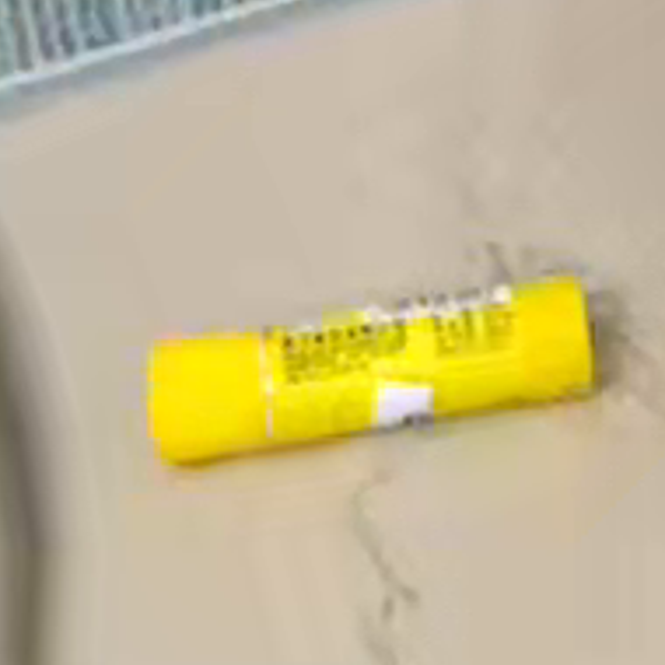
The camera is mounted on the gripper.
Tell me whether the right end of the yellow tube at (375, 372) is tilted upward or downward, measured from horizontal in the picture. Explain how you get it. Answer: Ends: right (593, 332); left (148, 413)
Result: Up.
